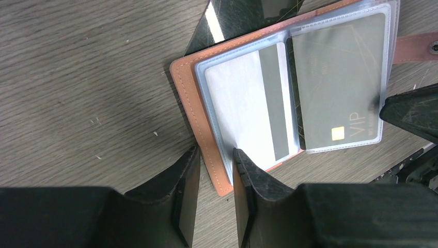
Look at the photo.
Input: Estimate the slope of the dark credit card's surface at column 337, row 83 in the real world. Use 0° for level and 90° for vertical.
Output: 37°
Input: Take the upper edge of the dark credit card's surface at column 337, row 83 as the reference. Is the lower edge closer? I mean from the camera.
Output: no
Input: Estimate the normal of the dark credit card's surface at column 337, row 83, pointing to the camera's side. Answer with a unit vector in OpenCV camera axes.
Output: (-0.24, 0.48, -0.84)
